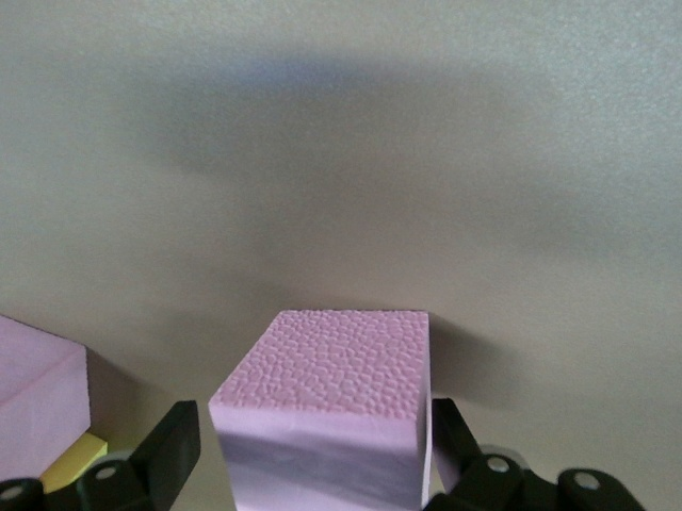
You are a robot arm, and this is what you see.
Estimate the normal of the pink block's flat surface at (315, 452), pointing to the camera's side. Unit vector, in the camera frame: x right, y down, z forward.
[-0.25, 0.33, -0.91]
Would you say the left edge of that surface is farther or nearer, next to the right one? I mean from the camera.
farther
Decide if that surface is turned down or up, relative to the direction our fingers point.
down
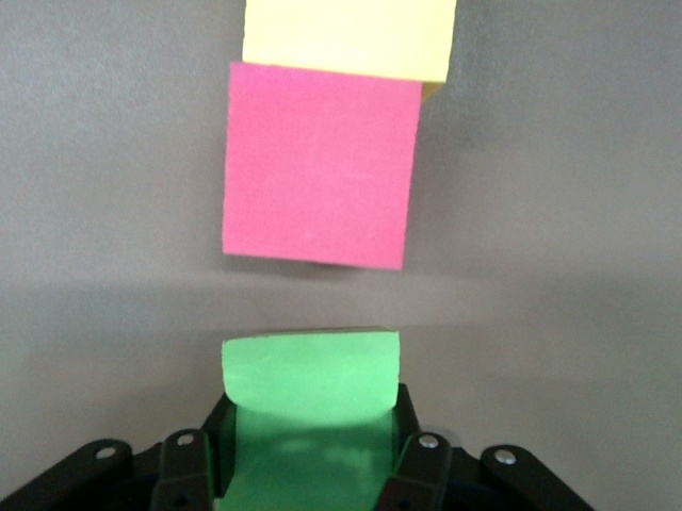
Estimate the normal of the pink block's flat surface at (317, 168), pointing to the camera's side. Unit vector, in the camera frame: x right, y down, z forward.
[0.00, 0.14, -0.99]
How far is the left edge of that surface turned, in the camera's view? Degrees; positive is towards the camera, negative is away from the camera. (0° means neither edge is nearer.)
-3
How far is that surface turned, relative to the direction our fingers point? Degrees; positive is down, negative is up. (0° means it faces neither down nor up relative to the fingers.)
4
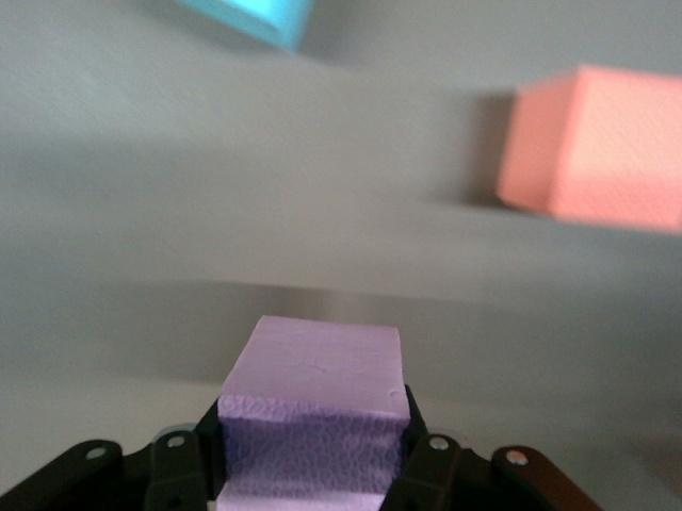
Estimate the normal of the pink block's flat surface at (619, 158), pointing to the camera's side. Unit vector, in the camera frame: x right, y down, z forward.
[-0.02, 0.24, -0.97]
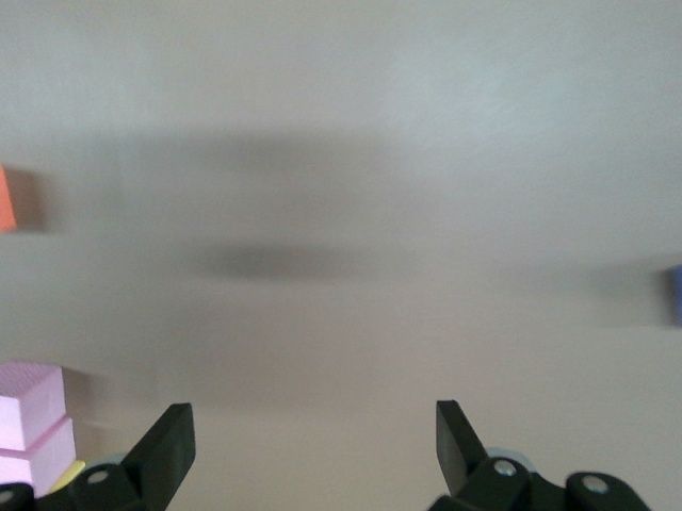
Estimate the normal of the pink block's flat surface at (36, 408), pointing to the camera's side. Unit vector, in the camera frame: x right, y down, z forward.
[1.00, 0.05, 0.04]
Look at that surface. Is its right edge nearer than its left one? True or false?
false
